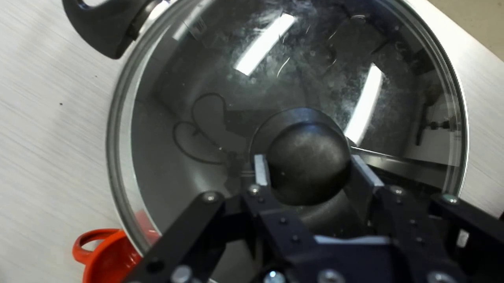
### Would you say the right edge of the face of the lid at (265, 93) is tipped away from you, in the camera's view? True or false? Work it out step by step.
Normal (right, down, forward): x=0.10, y=0.07, z=-0.99
Result: True.

